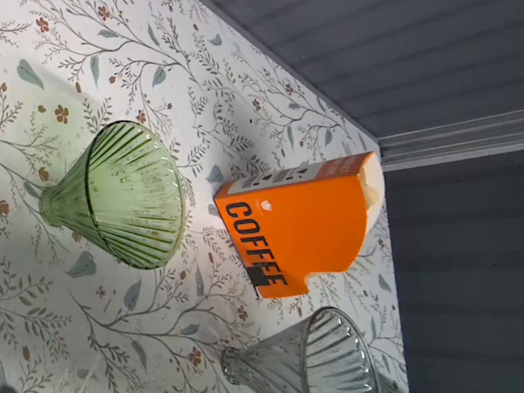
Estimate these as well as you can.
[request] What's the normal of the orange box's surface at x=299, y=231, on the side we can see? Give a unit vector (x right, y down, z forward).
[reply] [-0.30, 0.42, -0.86]
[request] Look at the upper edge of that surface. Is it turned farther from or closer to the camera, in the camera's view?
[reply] Closer.
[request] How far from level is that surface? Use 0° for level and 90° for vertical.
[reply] 89 deg.
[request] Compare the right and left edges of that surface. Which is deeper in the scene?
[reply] Left.
